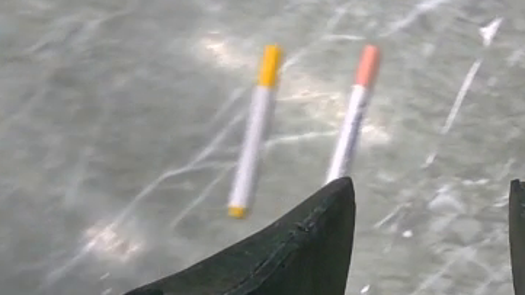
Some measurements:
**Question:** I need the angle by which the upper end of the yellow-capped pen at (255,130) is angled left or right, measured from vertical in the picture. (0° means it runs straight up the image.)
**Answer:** Right by 12°

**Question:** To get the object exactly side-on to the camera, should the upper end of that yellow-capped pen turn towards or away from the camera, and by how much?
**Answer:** Turn it towards the camera by 5°

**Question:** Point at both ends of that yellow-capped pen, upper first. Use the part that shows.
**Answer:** (274,45) and (236,217)

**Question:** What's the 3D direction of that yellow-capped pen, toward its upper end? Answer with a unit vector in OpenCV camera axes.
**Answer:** [0.20, -0.98, 0.07]

